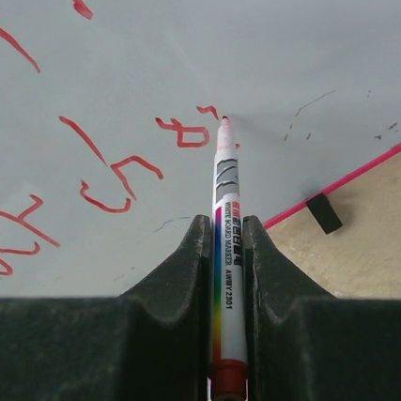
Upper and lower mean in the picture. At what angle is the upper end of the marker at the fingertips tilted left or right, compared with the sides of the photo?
1° left
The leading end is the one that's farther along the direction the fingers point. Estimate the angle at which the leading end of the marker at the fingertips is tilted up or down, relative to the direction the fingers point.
15° down
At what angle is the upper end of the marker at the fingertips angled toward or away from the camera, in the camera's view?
56° away from the camera
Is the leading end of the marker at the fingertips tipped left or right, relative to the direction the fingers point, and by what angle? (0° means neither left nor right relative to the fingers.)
1° left
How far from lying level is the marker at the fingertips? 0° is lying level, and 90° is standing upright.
37°
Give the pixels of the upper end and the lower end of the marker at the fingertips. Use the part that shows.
(224, 115) and (230, 400)
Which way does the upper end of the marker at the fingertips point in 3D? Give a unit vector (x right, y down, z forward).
[0.04, -0.57, 0.82]
